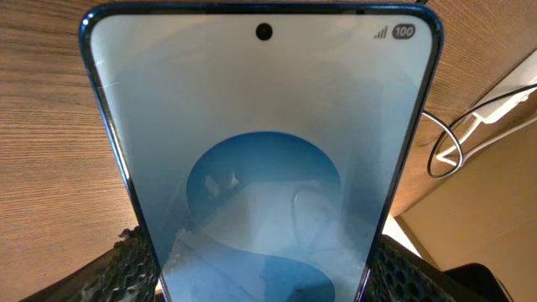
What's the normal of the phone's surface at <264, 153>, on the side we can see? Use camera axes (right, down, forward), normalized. (0.01, 0.48, -0.88)
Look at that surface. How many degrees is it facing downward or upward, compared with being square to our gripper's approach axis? Downward by 3°.
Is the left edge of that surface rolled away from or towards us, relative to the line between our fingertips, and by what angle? Towards us by 1°.
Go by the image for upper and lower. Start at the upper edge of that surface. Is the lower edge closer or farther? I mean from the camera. Farther.
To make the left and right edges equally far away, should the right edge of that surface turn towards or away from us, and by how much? 0°.
